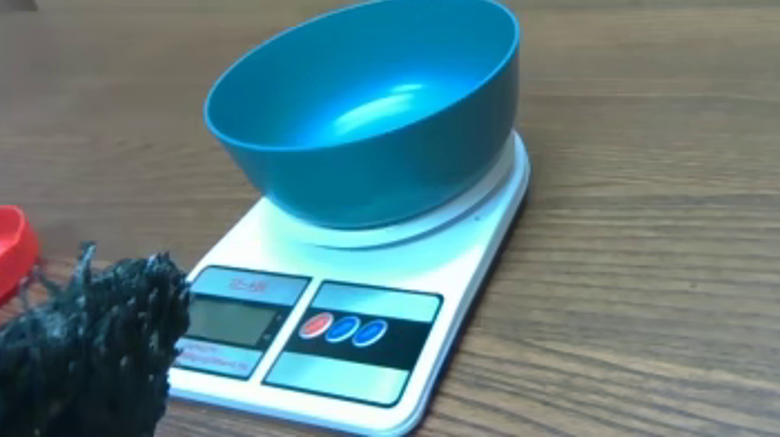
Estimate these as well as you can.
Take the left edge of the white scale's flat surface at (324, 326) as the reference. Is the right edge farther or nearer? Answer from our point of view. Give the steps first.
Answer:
Normal (right, down, forward): [-0.30, -0.70, -0.65]
Result: Nearer.
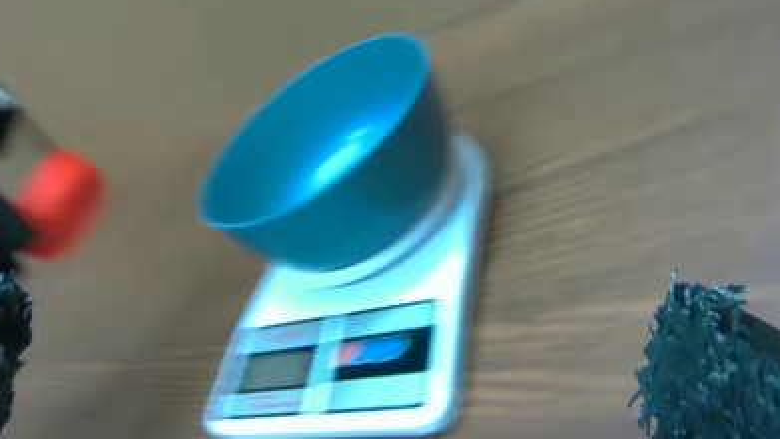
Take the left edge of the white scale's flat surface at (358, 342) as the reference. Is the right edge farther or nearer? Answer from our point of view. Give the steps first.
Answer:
Normal (right, down, forward): [-0.53, -0.58, -0.62]
Result: Nearer.
